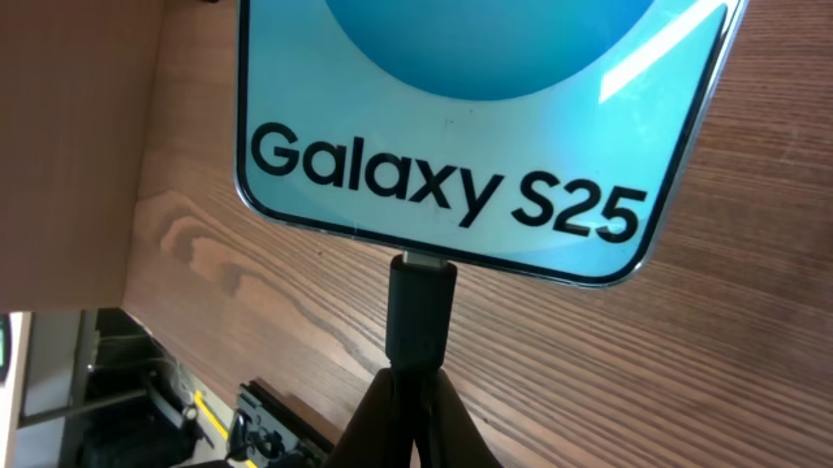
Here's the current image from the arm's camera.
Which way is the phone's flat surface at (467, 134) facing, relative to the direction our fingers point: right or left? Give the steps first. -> Normal (right, down, forward): [-0.15, 0.29, -0.95]
Fingers: [0.00, -0.42, 0.91]
Result: Left
